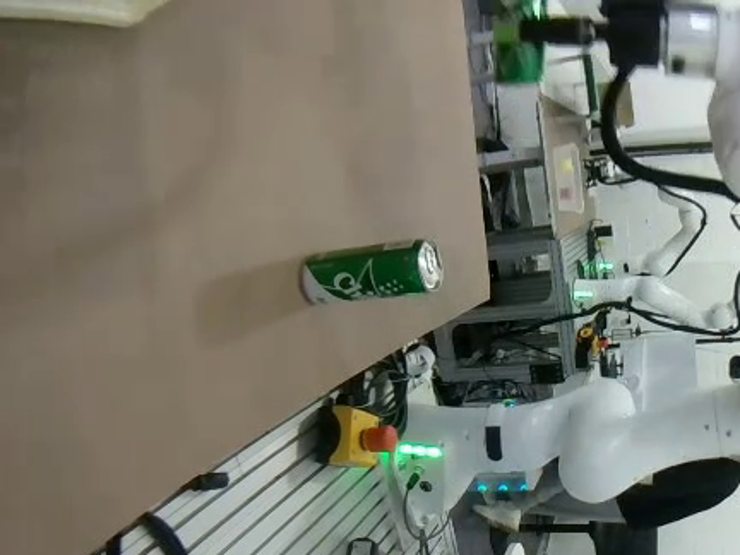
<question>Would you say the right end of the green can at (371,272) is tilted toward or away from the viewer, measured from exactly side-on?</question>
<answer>toward the viewer</answer>
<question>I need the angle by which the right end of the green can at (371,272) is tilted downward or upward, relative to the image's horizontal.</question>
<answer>upward by 7°</answer>
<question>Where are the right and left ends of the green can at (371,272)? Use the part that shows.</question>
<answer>(442,264) and (301,282)</answer>
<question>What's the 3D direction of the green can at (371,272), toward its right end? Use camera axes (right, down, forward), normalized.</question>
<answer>[0.87, -0.10, -0.48]</answer>
